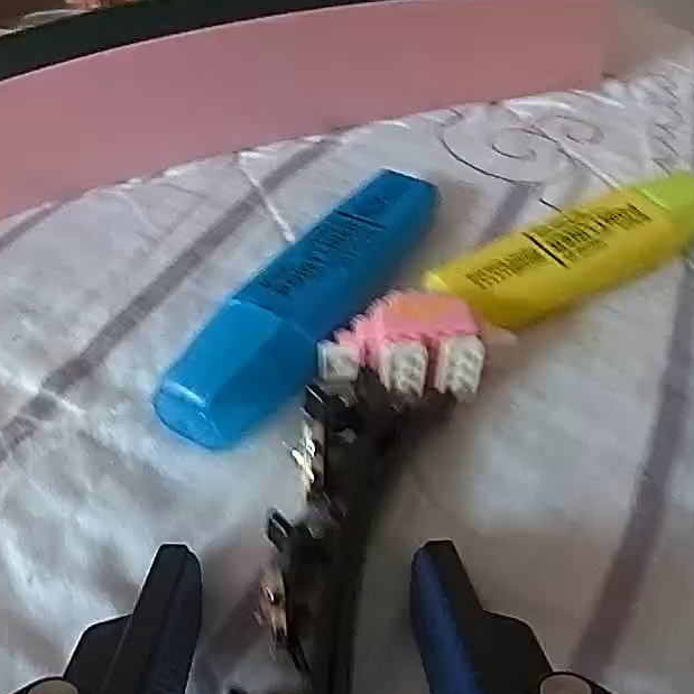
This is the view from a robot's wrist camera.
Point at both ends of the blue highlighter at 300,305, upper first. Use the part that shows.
424,177 and 177,436

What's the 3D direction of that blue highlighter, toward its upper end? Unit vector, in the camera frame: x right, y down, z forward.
[0.49, -0.59, 0.64]

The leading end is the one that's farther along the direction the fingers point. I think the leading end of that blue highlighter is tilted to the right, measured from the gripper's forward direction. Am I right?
yep

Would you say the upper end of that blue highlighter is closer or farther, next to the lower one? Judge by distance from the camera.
farther

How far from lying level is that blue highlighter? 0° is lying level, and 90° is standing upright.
2°

